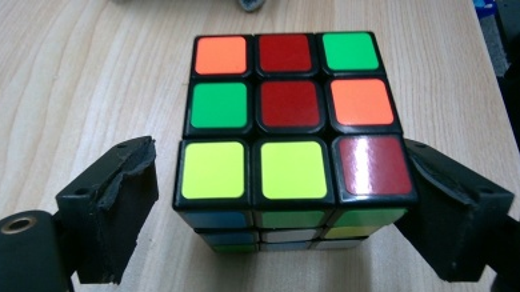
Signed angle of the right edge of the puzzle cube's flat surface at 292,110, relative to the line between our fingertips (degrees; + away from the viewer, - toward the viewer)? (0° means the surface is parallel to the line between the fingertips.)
-2
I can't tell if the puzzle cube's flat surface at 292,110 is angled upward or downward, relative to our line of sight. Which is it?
upward
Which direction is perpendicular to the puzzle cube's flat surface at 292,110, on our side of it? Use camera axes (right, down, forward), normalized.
x=0.01, y=-0.45, z=-0.90
